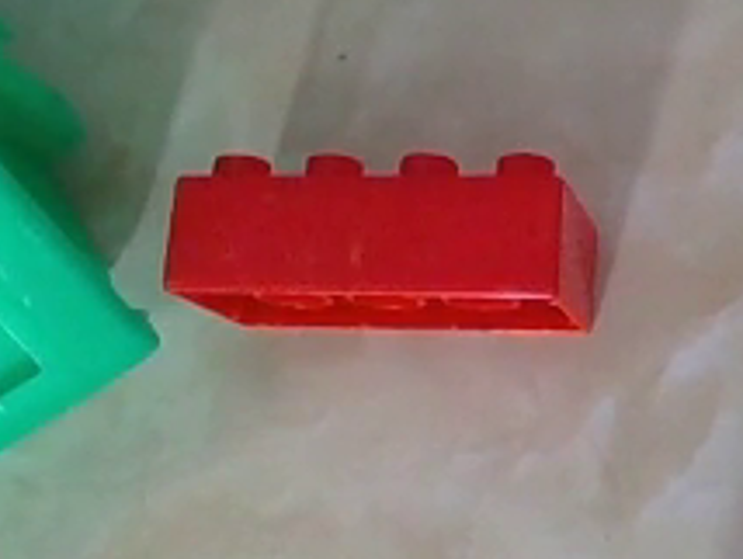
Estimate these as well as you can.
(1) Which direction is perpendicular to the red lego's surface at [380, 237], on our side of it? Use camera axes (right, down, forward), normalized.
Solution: (-0.29, -0.24, -0.93)
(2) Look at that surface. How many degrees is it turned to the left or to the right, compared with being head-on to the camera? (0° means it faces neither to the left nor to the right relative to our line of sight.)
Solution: To the left by 17°.
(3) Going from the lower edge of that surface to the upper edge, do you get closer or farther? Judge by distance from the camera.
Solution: Farther.
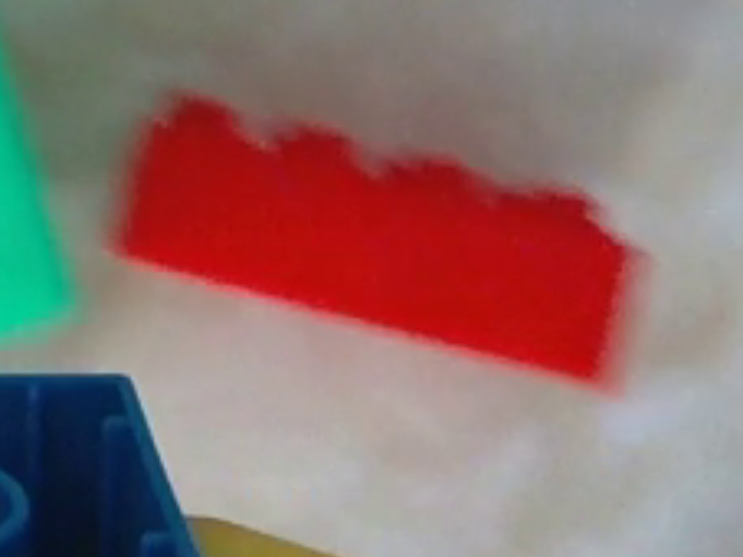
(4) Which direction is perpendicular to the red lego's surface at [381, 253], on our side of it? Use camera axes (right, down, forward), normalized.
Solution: (0.25, 0.03, -0.97)
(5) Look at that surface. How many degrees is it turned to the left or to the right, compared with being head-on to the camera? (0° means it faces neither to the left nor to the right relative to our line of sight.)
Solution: To the right by 15°.
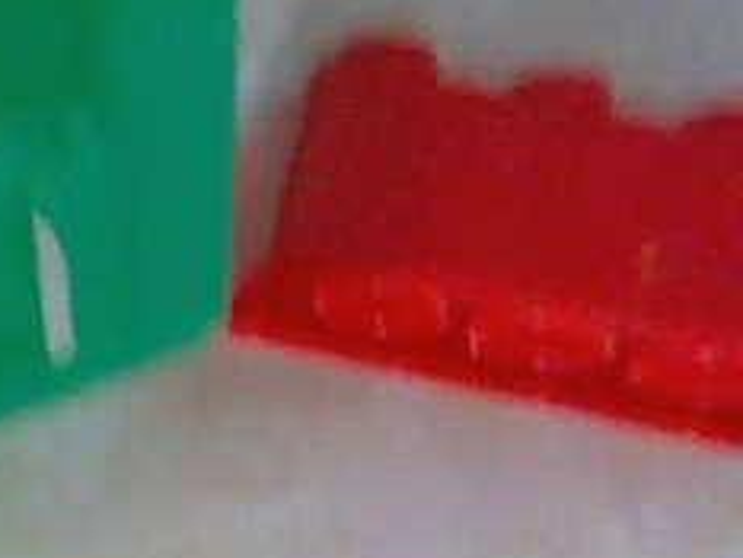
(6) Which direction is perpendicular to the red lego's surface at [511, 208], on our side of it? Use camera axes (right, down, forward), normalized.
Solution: (0.38, -0.23, -0.89)
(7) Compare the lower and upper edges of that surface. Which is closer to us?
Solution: The lower edge.
